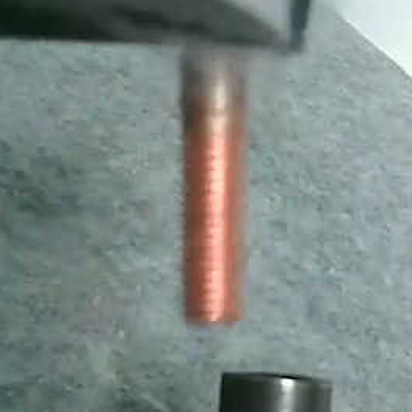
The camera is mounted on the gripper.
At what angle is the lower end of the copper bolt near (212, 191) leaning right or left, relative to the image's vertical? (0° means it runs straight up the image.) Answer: 1 degree left
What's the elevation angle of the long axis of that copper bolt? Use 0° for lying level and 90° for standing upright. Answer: 46 degrees
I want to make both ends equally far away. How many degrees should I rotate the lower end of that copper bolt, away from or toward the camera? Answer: turn it 4 degrees away from the camera
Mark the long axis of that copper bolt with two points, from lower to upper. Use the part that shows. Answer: (210, 323) and (214, 49)
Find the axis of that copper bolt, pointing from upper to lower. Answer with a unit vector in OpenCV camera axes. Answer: (-0.02, 1.00, -0.04)
